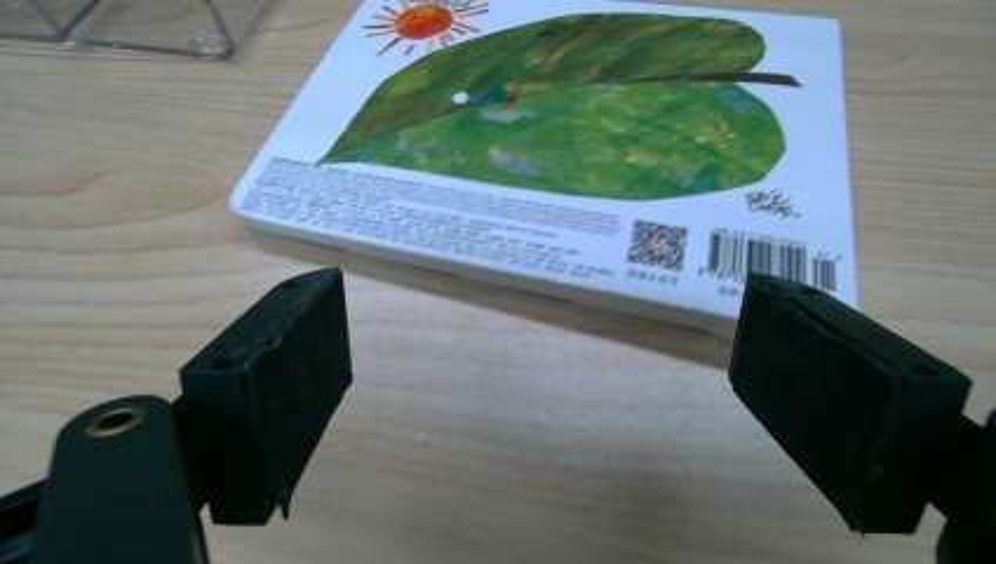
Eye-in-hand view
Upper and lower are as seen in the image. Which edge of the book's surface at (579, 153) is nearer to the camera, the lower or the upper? lower
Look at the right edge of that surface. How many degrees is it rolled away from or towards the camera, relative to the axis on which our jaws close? towards by 6 degrees
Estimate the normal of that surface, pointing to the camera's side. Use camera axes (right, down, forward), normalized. x=-0.09, y=-0.50, z=-0.86
